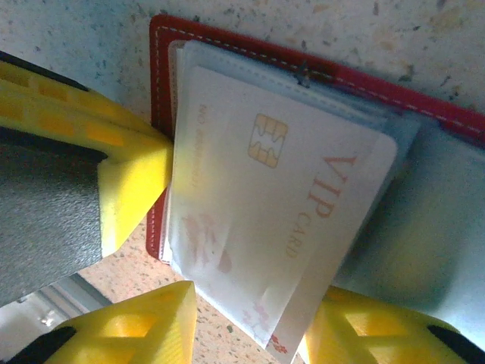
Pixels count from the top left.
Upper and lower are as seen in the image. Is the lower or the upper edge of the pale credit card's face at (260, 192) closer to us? upper
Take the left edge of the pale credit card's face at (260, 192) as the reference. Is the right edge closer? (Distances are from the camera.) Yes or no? yes
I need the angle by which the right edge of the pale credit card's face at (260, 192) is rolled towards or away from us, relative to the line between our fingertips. towards by 36 deg
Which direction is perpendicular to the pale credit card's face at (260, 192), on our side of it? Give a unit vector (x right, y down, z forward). x=-0.59, y=0.32, z=-0.74
